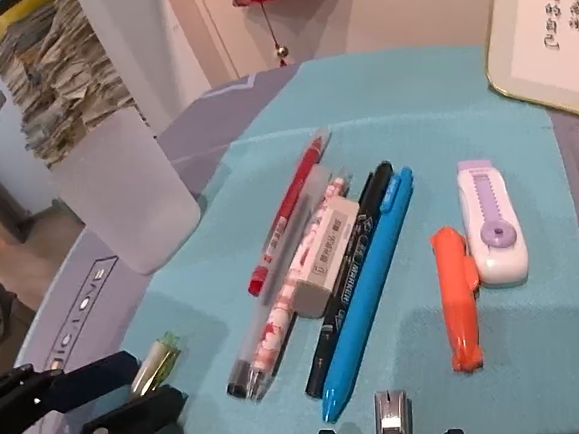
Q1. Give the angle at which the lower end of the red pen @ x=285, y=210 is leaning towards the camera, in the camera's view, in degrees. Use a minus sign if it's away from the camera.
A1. 46

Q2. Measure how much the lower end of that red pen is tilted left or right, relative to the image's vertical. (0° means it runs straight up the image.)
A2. 23 degrees left

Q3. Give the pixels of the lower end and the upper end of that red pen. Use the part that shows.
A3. x=253, y=295 and x=324, y=127

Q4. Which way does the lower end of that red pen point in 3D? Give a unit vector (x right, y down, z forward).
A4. x=-0.27, y=0.70, z=-0.66

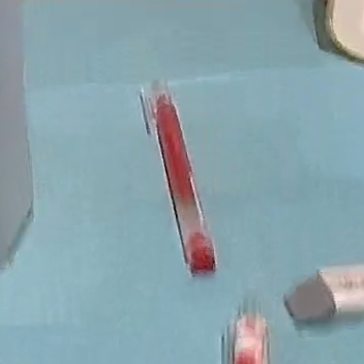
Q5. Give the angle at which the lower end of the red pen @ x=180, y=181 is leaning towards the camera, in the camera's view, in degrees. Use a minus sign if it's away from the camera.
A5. 59

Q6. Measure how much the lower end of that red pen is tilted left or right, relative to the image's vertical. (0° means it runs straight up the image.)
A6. 15 degrees right

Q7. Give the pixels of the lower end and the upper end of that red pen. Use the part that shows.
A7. x=205, y=276 and x=155, y=85

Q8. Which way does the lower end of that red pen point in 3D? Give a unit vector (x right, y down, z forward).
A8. x=0.15, y=0.53, z=-0.83

